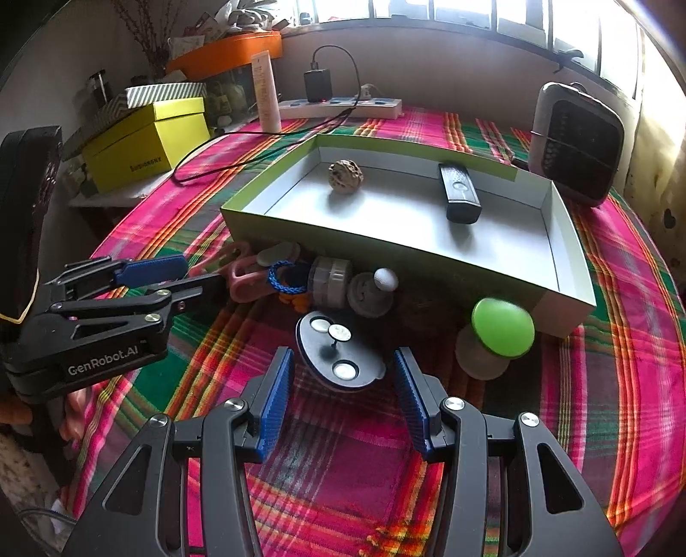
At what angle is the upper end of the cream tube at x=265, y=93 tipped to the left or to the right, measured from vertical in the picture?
left by 9 deg

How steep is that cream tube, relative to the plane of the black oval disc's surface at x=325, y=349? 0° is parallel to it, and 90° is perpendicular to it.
70 deg

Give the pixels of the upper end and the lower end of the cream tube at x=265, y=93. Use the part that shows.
x=259, y=52 and x=272, y=134

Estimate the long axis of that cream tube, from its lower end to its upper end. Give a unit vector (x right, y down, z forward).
x=-0.06, y=-0.71, z=-0.71

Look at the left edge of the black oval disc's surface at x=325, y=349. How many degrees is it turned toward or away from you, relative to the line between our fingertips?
toward by 14 deg

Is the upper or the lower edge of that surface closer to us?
lower

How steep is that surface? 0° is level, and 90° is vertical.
23 deg

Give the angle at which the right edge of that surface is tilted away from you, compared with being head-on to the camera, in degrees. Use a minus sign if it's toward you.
15

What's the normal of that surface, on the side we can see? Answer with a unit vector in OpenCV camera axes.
x=0.25, y=-0.79, z=-0.57

